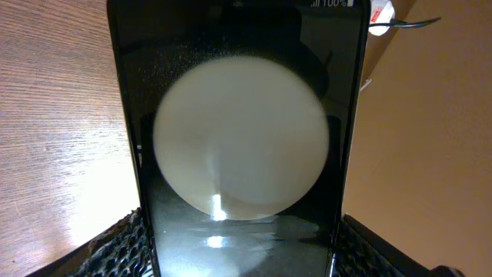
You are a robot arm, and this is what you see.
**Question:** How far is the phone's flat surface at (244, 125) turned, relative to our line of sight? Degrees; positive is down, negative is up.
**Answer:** 14

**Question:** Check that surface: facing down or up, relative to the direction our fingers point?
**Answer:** Up.

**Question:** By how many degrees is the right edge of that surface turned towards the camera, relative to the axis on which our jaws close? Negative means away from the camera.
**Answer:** -2

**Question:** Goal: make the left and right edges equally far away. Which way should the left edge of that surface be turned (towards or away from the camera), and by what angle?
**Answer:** Turn it 2° away from the camera.

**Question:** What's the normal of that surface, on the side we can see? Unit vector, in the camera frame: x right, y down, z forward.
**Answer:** x=0.03, y=0.30, z=-0.95

